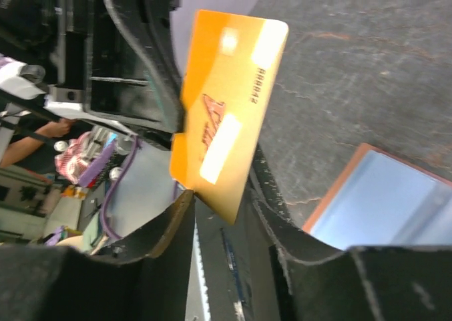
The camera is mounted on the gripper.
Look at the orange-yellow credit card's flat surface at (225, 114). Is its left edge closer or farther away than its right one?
farther away
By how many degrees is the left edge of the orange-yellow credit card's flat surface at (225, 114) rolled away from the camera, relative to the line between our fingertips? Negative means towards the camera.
46
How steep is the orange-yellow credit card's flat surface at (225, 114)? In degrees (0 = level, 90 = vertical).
27 degrees
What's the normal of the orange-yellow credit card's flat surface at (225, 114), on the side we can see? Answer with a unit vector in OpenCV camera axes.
[-0.71, 0.07, -0.70]
